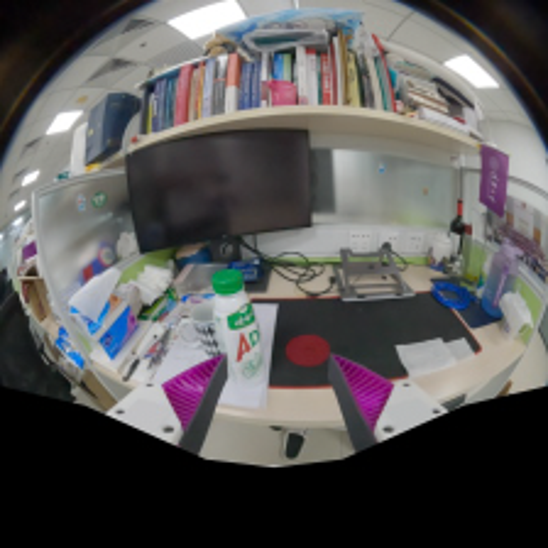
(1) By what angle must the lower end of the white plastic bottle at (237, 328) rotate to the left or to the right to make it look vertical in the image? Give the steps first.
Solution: Ends: lower (252, 386); upper (225, 270)
Result: turn it 13 degrees to the left
